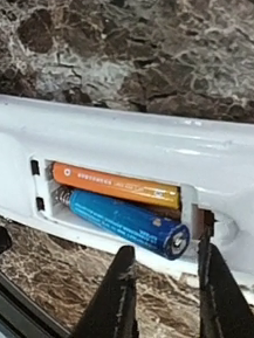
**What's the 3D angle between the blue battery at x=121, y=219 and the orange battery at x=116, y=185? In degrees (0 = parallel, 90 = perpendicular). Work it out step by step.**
Ends: left x=56, y=190; right x=187, y=246
Axis, right to left (right, down, forward): [-0.79, -0.27, 0.56]
Other ends: right x=181, y=197; left x=51, y=171
Other axis, left to right: [0.88, 0.16, -0.44]
Result: 11°

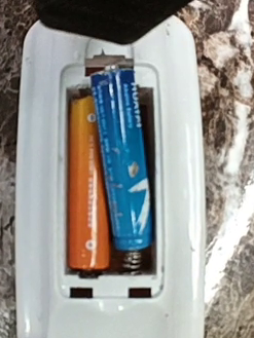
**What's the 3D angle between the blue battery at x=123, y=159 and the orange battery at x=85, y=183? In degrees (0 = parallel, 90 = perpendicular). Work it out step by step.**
Ends: upper x=111, y=69; lower x=134, y=250
Axis, lower to upper (right, down, forward): [-0.12, -0.99, -0.05]
Other ends: upper x=81, y=96; lower x=90, y=271
Other axis, lower to upper: [-0.07, -0.99, 0.16]
Result: 13°

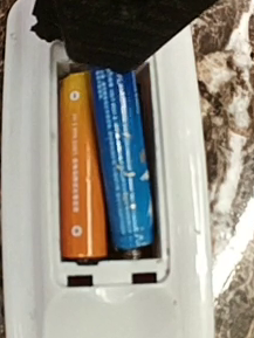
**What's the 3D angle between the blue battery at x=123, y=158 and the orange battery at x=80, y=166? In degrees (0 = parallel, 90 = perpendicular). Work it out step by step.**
Ends: lower x=135, y=249; upper x=110, y=67
Axis, upper to lower (right, down, forward): [0.14, 0.98, -0.12]
Other ends: upper x=74, y=73; lower x=86, y=259
Other axis, lower to upper: [-0.08, -0.98, 0.18]
Result: 5°

